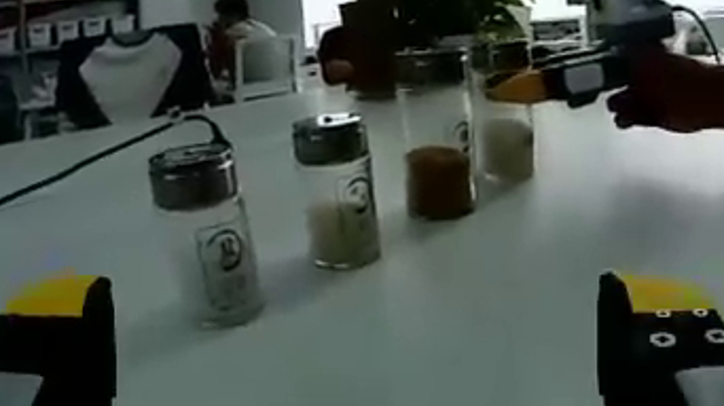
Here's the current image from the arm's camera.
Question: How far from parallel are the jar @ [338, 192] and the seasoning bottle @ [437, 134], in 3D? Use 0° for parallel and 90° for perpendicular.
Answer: 4 degrees

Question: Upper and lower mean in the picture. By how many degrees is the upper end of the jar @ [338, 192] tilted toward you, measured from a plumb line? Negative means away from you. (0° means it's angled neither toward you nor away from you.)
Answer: -3

